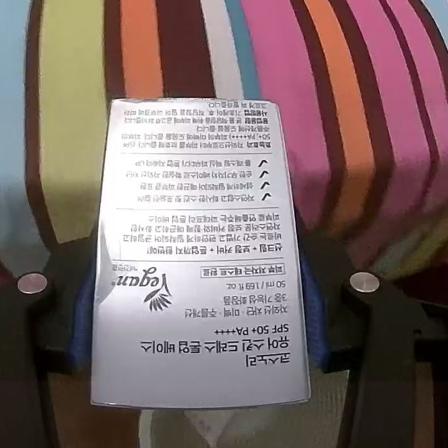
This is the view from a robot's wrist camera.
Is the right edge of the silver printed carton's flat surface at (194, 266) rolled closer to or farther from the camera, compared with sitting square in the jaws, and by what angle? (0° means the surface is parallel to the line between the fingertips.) closer to the camera by 3 degrees
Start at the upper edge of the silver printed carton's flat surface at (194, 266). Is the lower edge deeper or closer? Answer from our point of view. closer
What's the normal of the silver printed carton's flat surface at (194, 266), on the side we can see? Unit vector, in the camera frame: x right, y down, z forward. (0.03, -0.30, -0.95)
